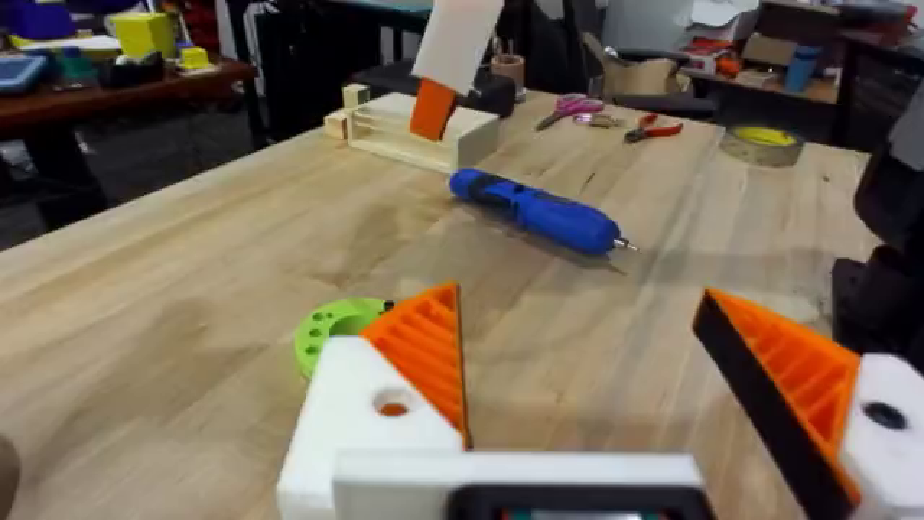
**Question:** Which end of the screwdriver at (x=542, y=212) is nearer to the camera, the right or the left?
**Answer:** Right

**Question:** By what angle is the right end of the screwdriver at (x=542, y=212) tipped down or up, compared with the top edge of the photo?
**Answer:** Down by 23 deg

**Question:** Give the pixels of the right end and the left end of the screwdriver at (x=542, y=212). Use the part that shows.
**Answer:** (x=636, y=252) and (x=452, y=174)

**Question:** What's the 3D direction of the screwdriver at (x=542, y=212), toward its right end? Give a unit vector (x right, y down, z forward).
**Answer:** (0.73, 0.39, -0.56)

